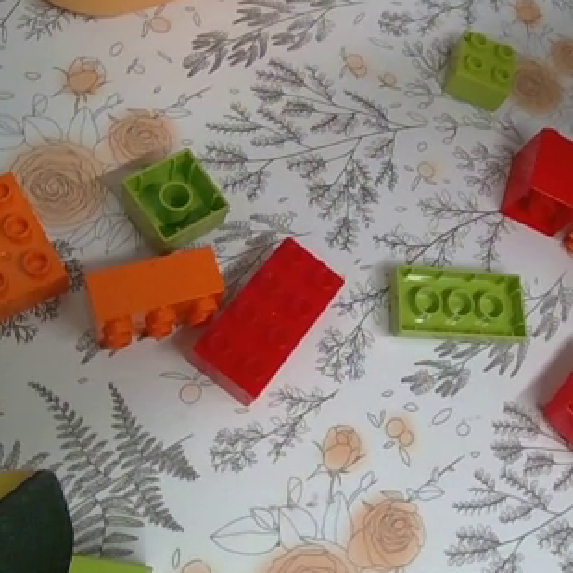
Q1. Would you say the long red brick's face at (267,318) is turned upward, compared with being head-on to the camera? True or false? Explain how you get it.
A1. Normal (right, down, forward): [0.21, -0.32, -0.92]
Result: true

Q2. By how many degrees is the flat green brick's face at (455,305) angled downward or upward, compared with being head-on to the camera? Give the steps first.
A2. Normal (right, down, forward): [0.21, -0.30, -0.93]
Result: up by 18°

